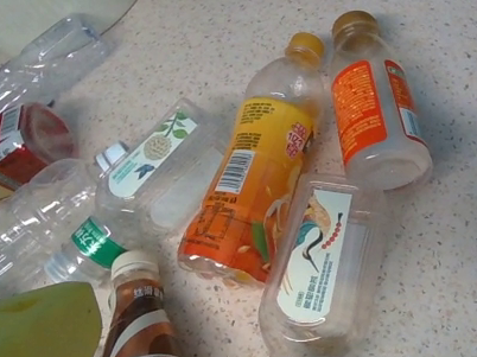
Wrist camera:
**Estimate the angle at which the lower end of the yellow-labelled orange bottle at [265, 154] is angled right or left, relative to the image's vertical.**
left by 21°

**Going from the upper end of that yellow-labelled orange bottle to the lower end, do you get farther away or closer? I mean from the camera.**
closer

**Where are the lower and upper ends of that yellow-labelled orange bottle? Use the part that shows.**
[216, 280] and [311, 34]

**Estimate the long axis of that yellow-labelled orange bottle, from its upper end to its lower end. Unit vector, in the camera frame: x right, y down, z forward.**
[-0.34, 0.87, -0.36]

